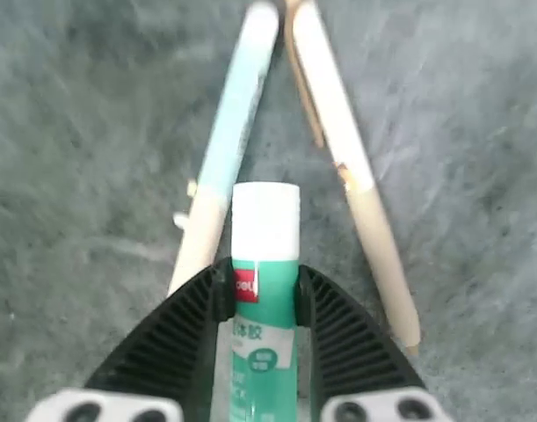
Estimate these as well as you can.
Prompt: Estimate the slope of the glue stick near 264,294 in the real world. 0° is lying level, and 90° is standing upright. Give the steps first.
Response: Ends: lower 260,421; upper 268,182
Axis, upper to lower (right, down, forward): x=-0.03, y=1.00, z=0.08
Up: x=0.01, y=0.14, z=-0.99
Result: 3 deg

